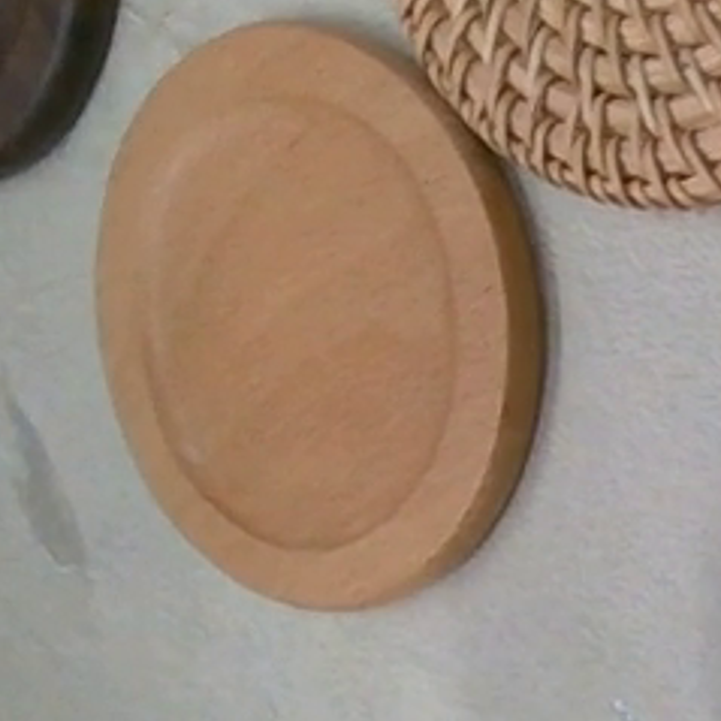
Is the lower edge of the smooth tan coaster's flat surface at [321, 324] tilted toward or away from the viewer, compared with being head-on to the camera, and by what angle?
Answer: 0°.
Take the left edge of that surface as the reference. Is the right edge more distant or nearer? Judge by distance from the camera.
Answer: Nearer.
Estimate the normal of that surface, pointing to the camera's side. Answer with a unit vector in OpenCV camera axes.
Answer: (-0.74, 0.02, -0.67)
